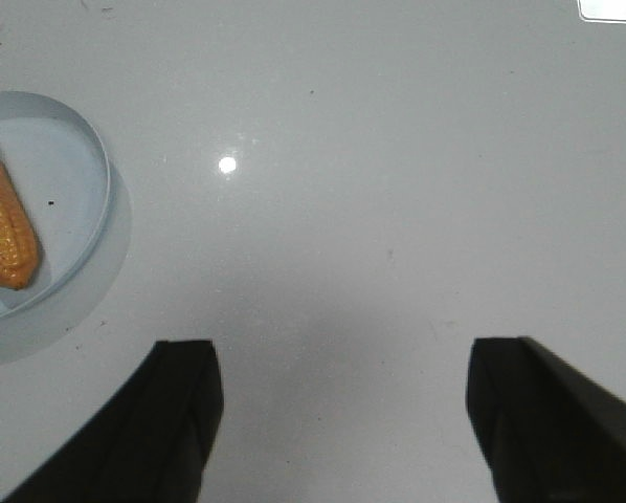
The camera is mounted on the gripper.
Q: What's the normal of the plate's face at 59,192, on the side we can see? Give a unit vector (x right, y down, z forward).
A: (-0.05, -0.35, -0.93)
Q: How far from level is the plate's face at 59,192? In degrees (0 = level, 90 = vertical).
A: 0°.
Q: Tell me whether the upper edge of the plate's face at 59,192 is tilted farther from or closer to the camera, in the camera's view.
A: Farther.
